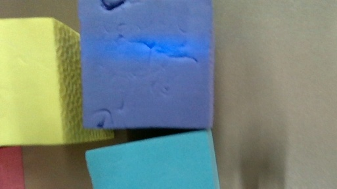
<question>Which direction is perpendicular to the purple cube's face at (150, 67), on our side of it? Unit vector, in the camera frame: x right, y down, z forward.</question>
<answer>[-0.21, -0.10, -0.97]</answer>
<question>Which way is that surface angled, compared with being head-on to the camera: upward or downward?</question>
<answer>Upward.</answer>
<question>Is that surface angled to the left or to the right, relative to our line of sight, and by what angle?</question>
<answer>16 deg to the left.</answer>
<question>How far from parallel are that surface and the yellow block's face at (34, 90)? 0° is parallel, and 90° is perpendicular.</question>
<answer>3 deg.</answer>
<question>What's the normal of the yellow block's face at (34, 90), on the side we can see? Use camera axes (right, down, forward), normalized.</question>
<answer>[-0.16, -0.10, -0.98]</answer>
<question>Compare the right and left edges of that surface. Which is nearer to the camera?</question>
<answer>The right edge.</answer>
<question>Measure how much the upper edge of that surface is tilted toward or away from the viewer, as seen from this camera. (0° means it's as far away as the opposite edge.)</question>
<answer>5 deg away from the viewer.</answer>
